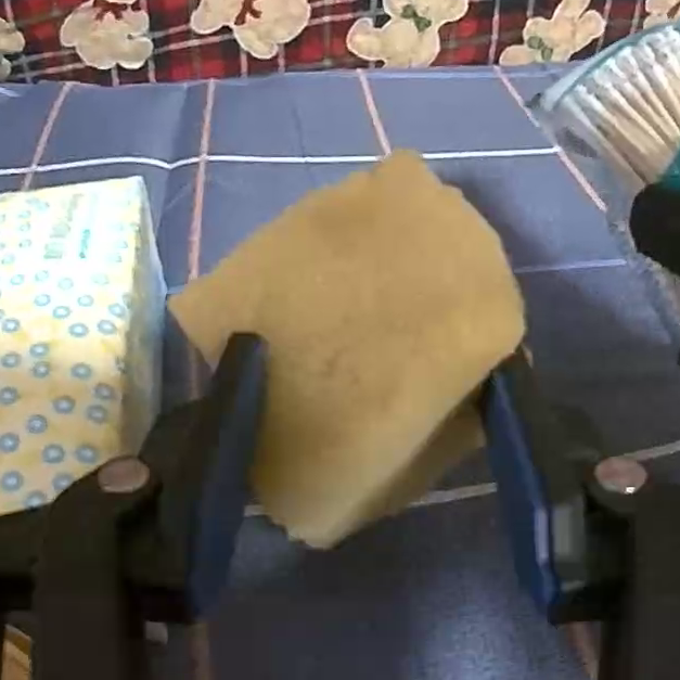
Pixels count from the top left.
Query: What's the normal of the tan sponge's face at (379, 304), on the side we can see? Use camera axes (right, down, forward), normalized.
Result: [-0.23, -0.47, -0.85]
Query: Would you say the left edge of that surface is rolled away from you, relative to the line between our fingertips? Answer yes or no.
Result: Yes.
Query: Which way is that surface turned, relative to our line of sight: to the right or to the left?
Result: Left.
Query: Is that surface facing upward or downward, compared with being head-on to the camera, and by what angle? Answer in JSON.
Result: {"direction": "up", "degrees": 32}
